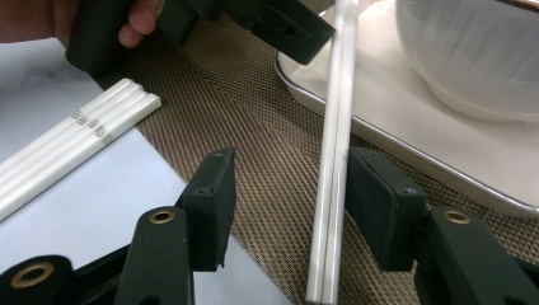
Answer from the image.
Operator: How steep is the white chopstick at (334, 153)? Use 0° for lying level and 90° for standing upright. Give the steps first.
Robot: Ends: lower (320, 303); upper (348, 0)
Axis, upper to lower (right, down, forward): x=-0.17, y=0.91, z=-0.38
Up: x=-0.07, y=-0.55, z=-0.83
Result: 9 degrees
